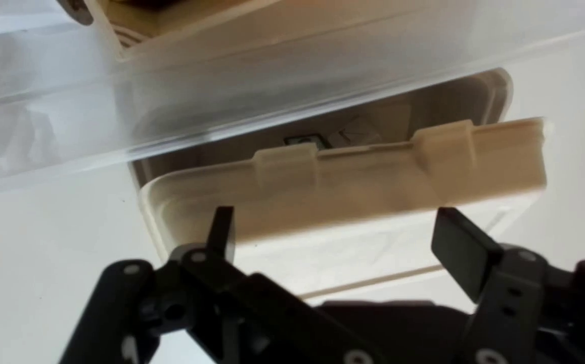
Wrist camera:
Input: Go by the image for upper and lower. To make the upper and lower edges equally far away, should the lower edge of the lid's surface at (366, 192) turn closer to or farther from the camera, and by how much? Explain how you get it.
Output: Normal (right, down, forward): x=0.19, y=-0.15, z=-0.97
Result: Turn it farther from the camera by 8 degrees
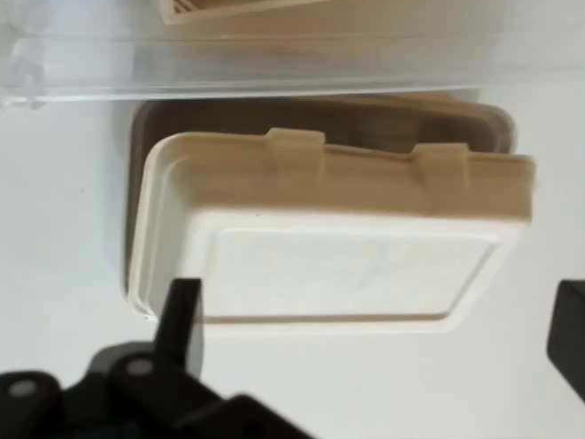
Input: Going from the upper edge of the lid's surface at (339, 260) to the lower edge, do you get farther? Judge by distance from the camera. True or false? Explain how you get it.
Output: Normal (right, down, forward): x=0.20, y=0.71, z=-0.67
Result: True
